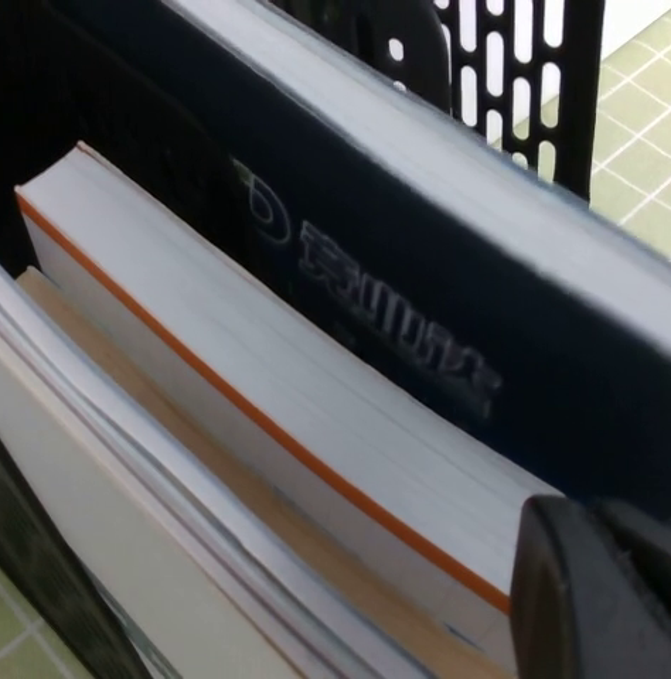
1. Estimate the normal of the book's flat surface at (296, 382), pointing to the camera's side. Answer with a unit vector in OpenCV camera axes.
(0.15, -0.58, -0.80)
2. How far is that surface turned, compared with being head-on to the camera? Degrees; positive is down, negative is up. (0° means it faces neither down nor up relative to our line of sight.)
-33
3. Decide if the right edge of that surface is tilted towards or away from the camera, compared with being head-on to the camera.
Away.
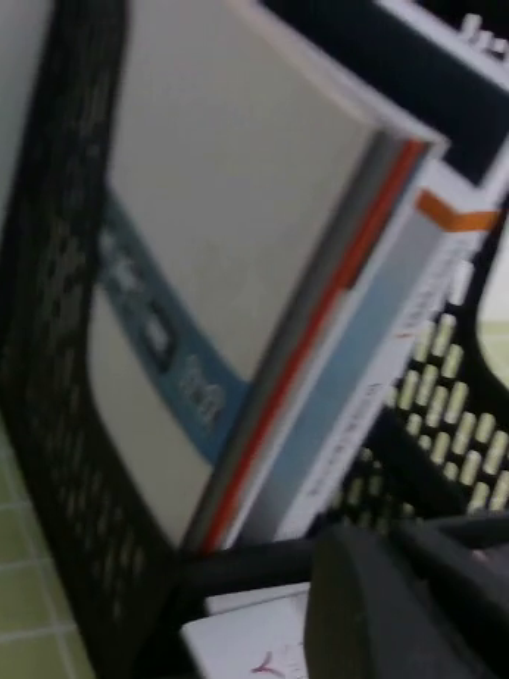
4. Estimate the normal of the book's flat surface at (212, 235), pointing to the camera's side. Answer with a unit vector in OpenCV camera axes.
(-0.83, 0.07, -0.55)
